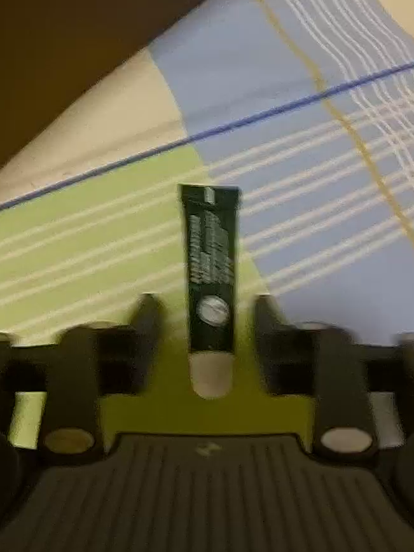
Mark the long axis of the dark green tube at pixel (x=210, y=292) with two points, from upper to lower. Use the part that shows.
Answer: (x=208, y=184) and (x=211, y=399)
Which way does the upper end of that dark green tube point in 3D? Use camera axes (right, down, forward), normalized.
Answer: x=-0.01, y=-0.96, z=0.27
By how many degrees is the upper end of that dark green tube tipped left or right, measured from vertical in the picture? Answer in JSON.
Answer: {"direction": "left", "degrees": 1}
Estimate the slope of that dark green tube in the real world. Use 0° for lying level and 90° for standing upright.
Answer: 1 degree
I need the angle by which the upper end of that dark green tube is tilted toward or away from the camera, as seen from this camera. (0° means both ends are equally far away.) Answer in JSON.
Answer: {"direction": "away", "degrees": 14}
